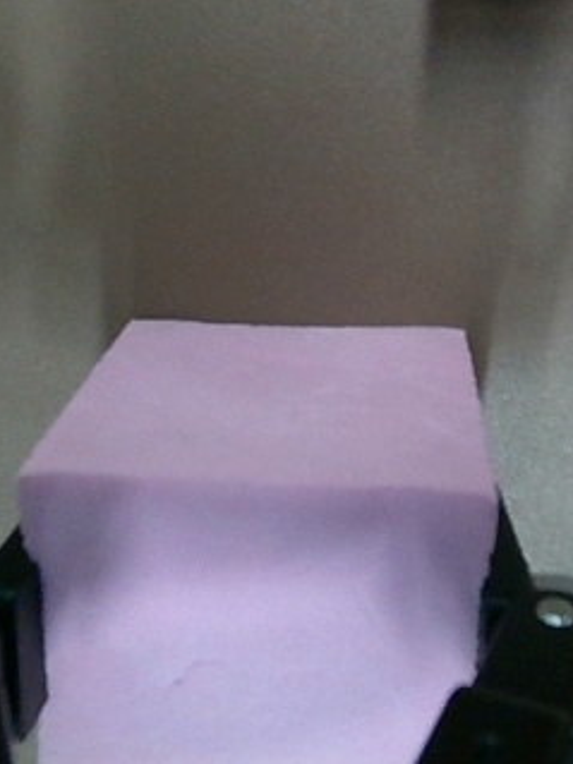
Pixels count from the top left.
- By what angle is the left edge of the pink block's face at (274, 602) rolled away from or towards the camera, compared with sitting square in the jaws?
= 4 deg away
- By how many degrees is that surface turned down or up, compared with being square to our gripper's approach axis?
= 6 deg down
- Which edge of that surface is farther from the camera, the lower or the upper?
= lower
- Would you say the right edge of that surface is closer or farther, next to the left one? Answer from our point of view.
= closer
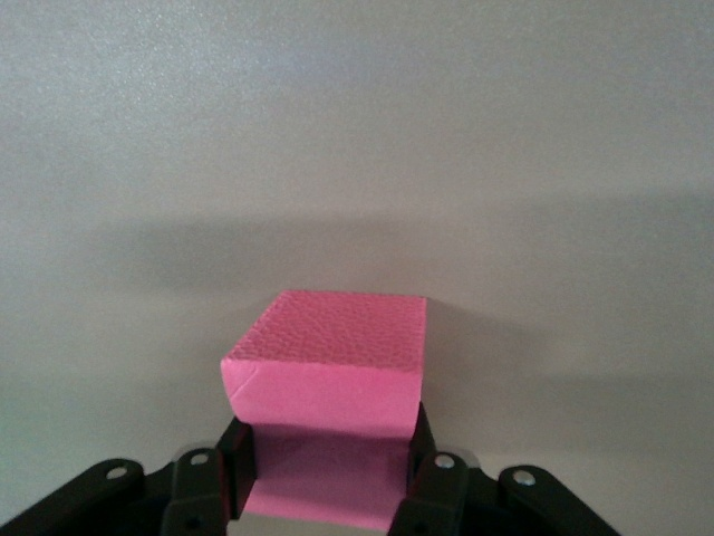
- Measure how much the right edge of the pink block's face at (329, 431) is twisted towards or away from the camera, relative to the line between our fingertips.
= 6 deg towards
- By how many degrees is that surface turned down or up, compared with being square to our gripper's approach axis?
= 14 deg down
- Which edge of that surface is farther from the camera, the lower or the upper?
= lower
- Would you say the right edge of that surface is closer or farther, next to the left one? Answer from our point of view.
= closer
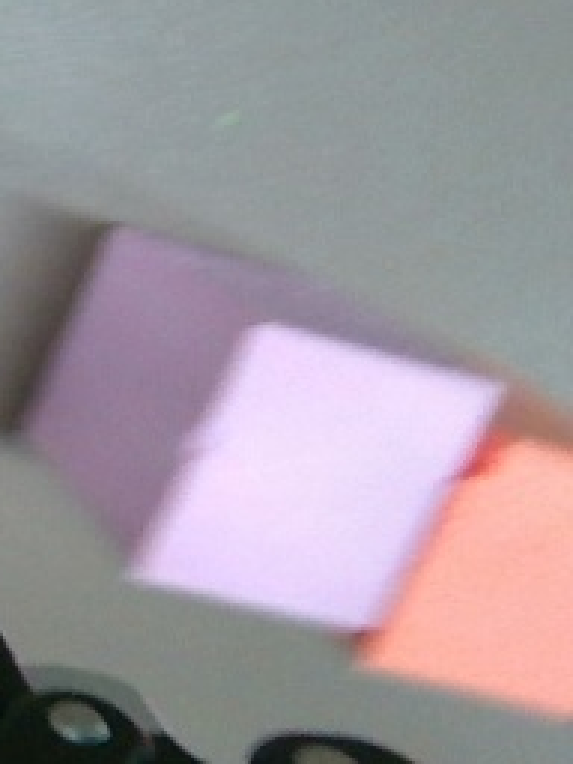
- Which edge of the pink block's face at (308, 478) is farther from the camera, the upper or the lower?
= lower
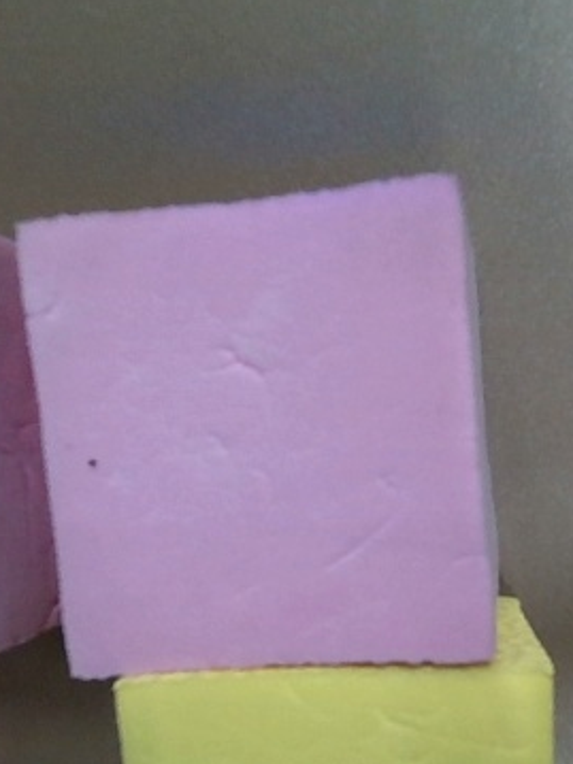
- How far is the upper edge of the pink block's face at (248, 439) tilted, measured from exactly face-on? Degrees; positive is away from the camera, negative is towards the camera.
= 0
